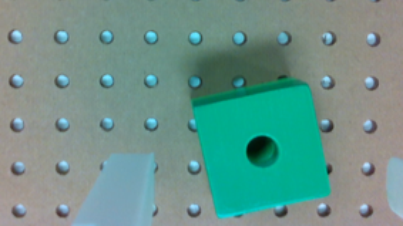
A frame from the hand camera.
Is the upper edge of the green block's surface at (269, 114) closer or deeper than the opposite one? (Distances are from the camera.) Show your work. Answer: Normal (right, down, forward): [0.05, 0.21, -0.98]
Result: closer
